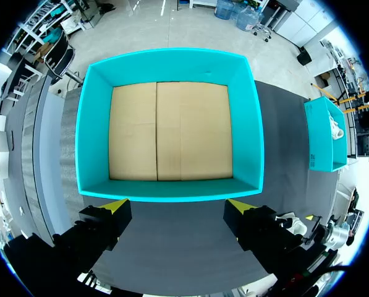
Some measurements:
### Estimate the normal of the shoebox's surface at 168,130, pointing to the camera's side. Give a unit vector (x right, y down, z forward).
(0.07, -0.03, -1.00)

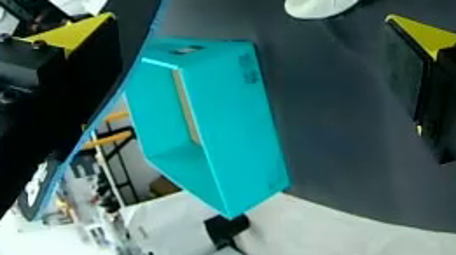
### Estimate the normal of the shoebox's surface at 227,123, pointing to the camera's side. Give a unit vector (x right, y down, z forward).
(0.57, 0.18, -0.80)

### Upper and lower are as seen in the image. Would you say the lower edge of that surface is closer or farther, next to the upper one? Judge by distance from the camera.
farther

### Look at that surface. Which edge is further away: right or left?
the right edge

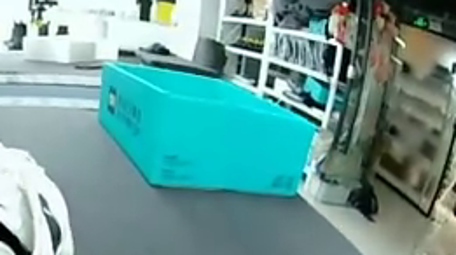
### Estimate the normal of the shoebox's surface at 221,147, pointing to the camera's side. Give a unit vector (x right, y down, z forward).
(0.50, 0.30, -0.81)

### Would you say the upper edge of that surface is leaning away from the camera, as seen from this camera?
no

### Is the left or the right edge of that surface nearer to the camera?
the left edge

